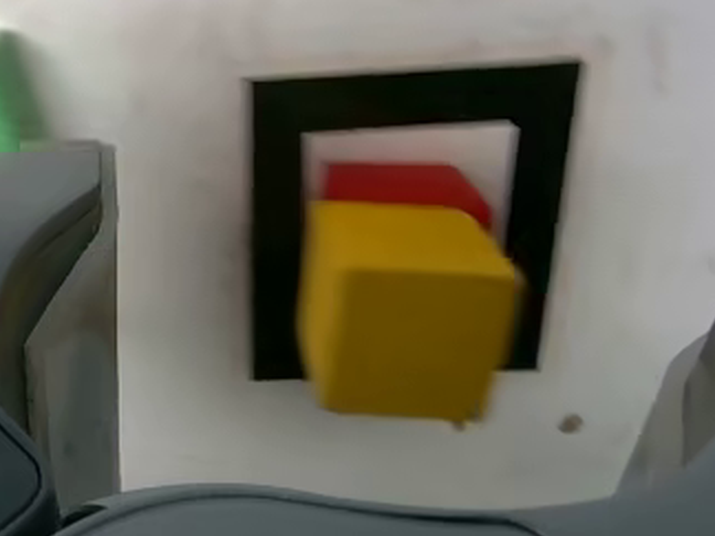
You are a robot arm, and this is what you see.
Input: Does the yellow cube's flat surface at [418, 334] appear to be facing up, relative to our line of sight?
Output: No.
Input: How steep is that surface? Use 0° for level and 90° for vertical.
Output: 2°.
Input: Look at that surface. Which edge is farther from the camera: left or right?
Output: The right edge.
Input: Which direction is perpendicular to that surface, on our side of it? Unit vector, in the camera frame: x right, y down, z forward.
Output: x=0.20, y=0.46, z=-0.86
